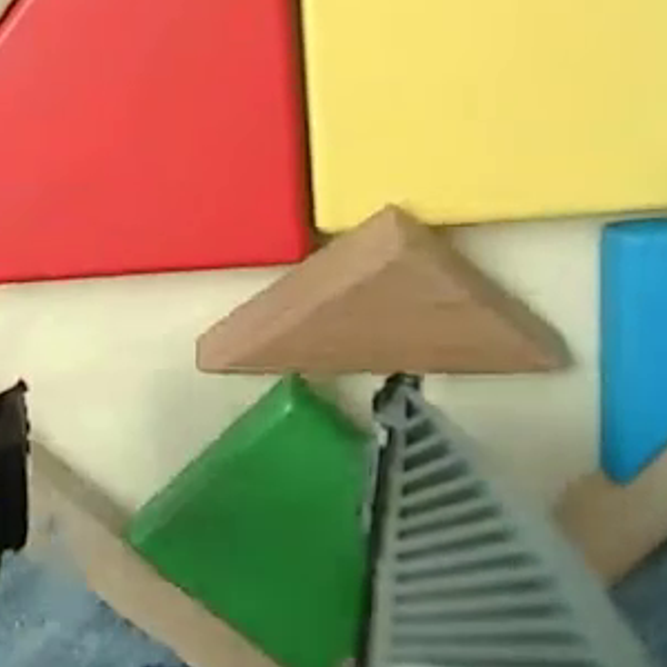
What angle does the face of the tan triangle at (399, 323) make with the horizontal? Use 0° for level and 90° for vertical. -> 25°.
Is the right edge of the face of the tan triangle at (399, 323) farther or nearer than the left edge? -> Farther.
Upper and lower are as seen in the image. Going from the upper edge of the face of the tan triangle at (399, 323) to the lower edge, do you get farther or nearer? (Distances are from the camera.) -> Farther.
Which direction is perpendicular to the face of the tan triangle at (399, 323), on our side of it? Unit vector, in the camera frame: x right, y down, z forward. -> [0.08, 0.70, -0.71]
